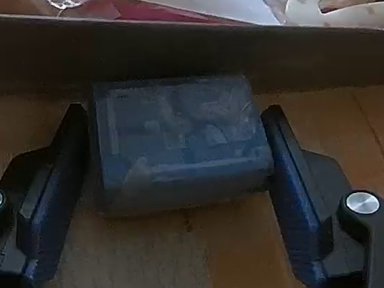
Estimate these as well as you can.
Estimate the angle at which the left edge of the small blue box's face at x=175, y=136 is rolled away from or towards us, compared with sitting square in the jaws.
towards by 8°
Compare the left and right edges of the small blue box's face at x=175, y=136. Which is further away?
right
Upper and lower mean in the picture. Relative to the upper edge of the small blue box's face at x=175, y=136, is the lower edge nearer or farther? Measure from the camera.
nearer
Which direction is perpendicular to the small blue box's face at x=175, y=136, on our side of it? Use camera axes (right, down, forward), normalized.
[0.19, -0.40, -0.90]
